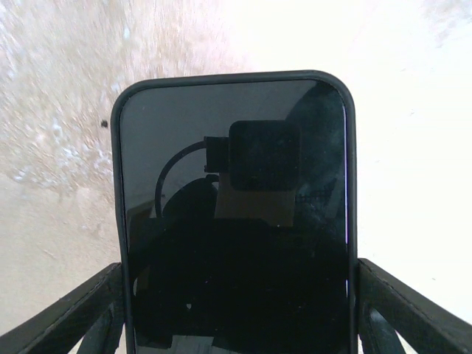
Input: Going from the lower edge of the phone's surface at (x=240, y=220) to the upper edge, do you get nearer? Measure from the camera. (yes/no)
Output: Yes.
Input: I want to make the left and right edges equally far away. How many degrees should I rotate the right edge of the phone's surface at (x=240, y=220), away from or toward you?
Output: Turn it 4° away from me.
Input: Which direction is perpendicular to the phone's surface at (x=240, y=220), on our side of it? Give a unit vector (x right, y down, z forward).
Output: (-0.08, 0.08, -0.99)
